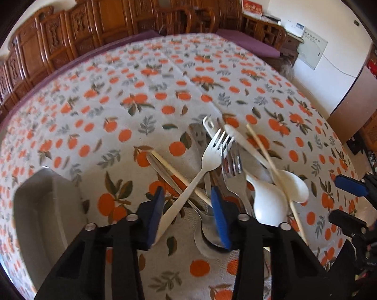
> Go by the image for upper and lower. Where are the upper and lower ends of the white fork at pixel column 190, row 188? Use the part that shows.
column 227, row 133 and column 151, row 240
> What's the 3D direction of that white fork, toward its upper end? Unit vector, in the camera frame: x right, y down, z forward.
(0.57, -0.74, 0.34)
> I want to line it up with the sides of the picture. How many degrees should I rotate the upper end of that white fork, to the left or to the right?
turn it left by 36 deg
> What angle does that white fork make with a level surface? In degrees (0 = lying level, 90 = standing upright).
6 deg
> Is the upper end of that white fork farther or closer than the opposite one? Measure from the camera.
farther
